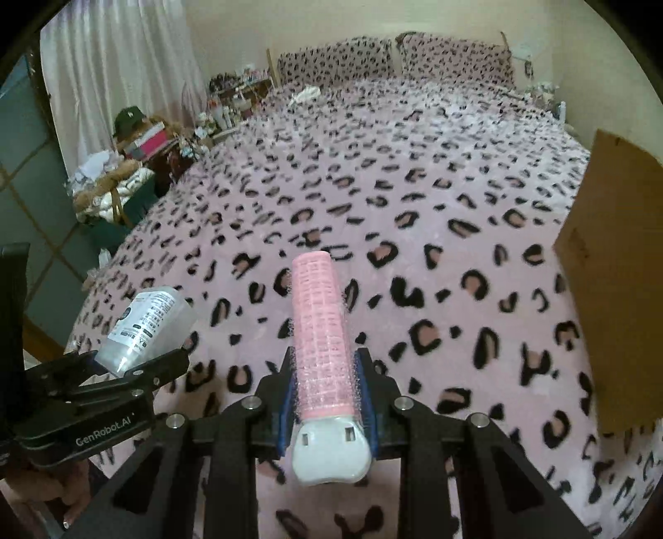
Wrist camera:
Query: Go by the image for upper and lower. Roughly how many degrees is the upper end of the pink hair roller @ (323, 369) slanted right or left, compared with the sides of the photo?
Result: left by 7°
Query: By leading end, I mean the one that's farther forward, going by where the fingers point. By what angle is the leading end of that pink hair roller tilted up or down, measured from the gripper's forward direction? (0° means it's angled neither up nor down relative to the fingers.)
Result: up by 38°
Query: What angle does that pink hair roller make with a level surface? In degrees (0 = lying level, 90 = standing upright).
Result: 2°
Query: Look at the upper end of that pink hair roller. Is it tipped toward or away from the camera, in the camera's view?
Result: away
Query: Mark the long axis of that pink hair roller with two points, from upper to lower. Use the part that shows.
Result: (311, 252) and (338, 484)
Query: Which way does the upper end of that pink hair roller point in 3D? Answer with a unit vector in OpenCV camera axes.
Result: (-0.12, -0.75, 0.65)
